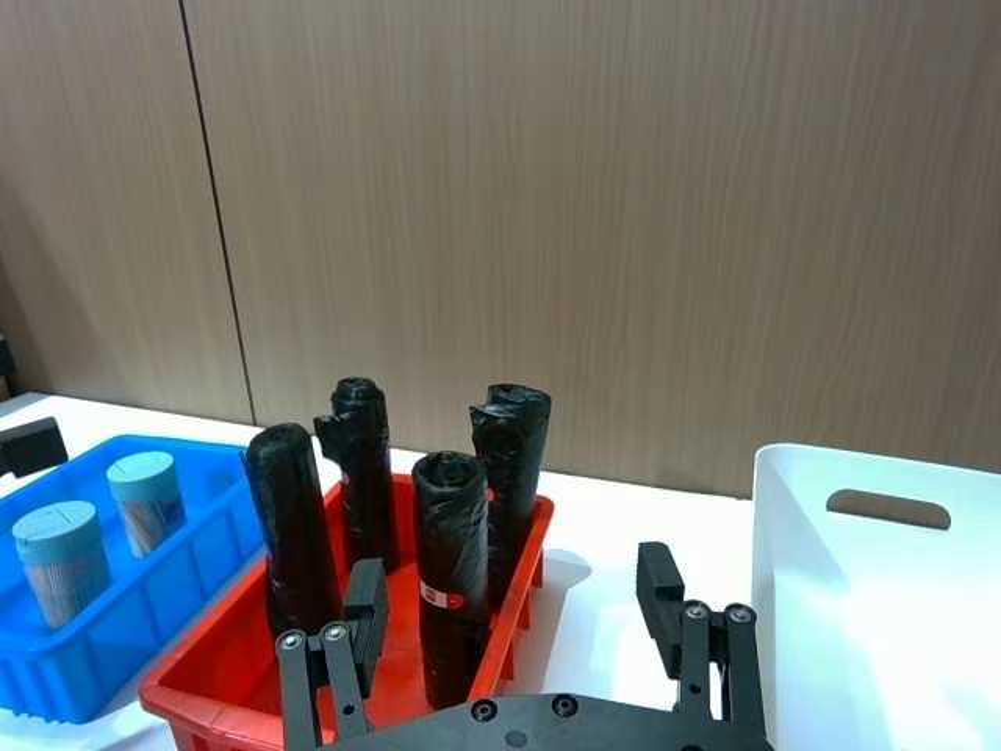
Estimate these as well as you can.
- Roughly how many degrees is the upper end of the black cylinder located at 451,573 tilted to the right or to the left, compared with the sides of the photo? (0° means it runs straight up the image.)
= to the left by 1 deg
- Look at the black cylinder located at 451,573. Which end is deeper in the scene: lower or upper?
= the lower end
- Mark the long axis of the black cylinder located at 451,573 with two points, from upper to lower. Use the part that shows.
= 449,453 and 454,707
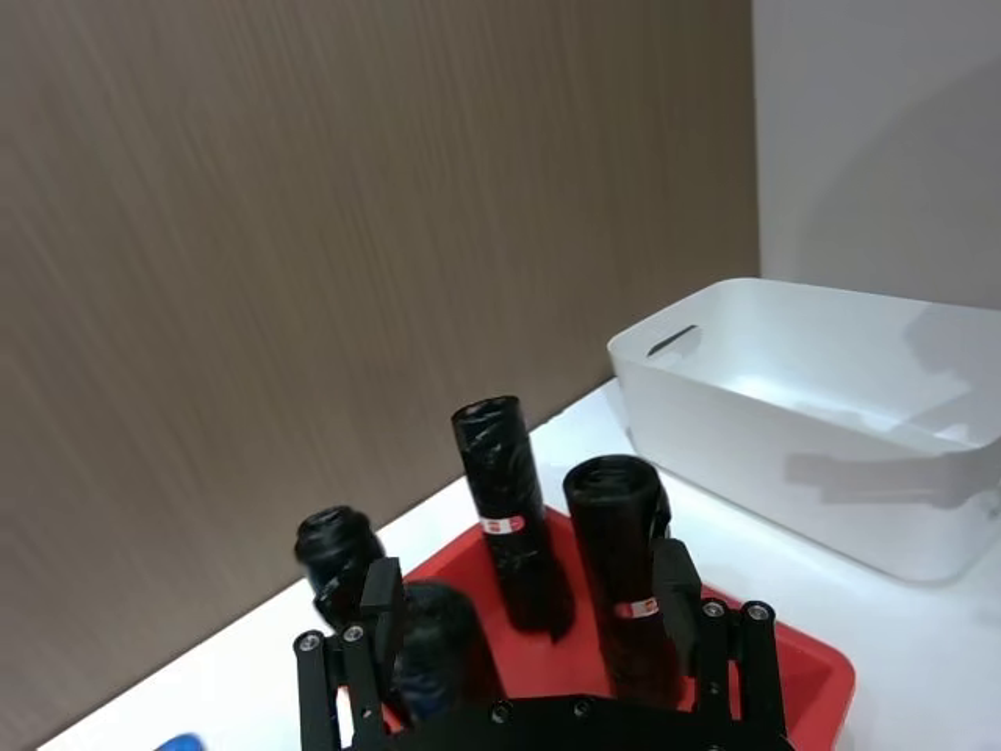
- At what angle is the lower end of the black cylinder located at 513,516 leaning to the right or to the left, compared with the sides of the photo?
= to the right by 15 deg
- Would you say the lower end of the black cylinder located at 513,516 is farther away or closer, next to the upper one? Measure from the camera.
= farther away
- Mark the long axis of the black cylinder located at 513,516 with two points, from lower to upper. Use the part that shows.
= 548,641 and 482,400
